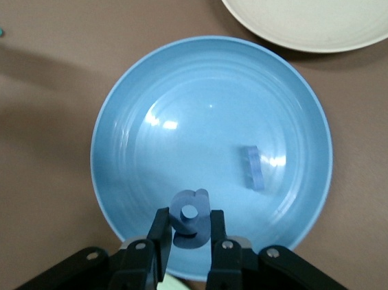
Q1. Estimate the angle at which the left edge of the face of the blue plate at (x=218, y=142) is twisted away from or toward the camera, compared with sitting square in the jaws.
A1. 7 degrees away from the camera

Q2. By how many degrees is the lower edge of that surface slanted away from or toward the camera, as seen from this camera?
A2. 4 degrees toward the camera

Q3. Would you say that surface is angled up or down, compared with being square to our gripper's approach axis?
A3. up

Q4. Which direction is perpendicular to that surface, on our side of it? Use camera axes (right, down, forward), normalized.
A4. [-0.17, -0.06, -0.98]

